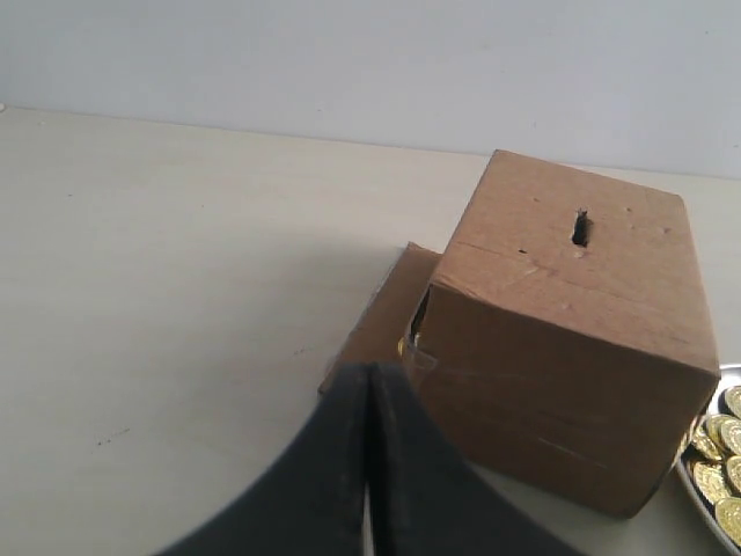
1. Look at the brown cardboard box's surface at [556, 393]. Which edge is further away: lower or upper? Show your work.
Normal (right, down, forward): x=-0.33, y=0.50, z=-0.80
Result: The lower edge
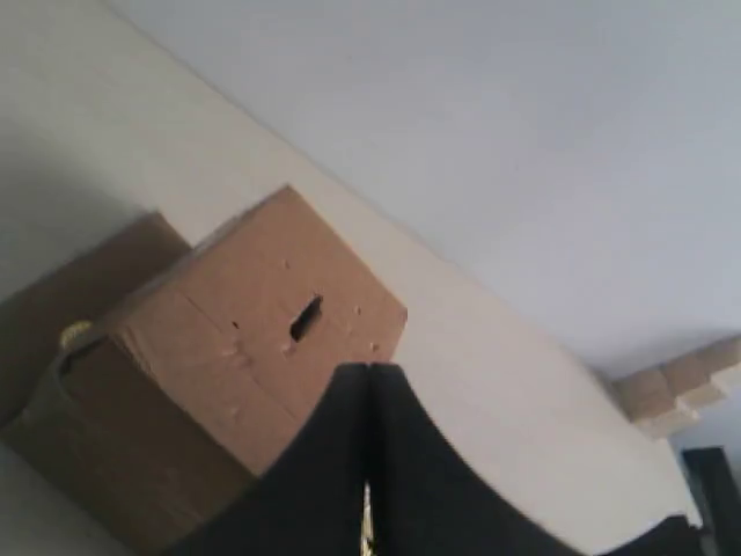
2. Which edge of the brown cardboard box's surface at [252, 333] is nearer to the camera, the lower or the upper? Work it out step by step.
Normal (right, down, forward): x=0.69, y=-0.52, z=-0.51
Result: The lower edge
